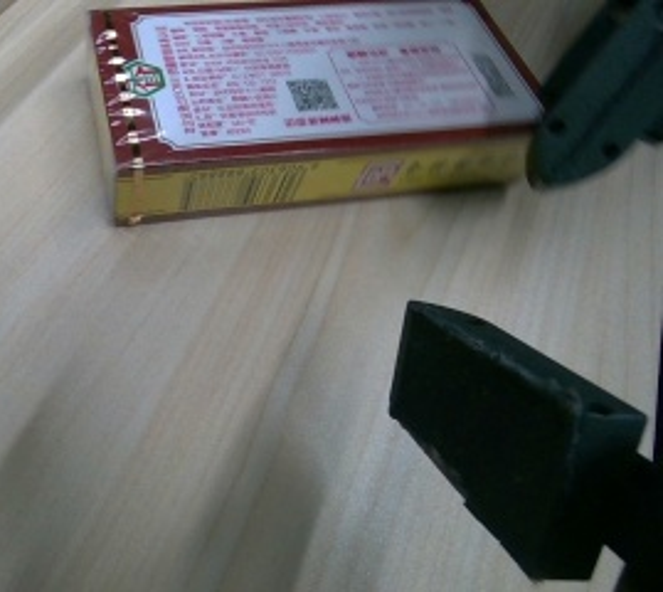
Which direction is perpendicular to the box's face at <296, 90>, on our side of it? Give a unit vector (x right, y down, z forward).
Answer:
(0.35, -0.43, -0.83)
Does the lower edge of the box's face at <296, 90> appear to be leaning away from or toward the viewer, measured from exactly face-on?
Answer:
toward the viewer
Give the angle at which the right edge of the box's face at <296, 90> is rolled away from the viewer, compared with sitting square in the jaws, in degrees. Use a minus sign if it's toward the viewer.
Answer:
3
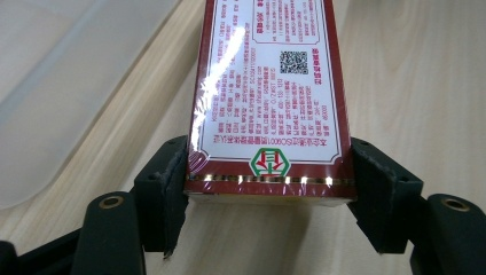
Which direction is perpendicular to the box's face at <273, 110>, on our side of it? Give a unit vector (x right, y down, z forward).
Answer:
(-0.02, -0.34, -0.94)
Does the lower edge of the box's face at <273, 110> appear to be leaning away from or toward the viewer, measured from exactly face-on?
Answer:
toward the viewer
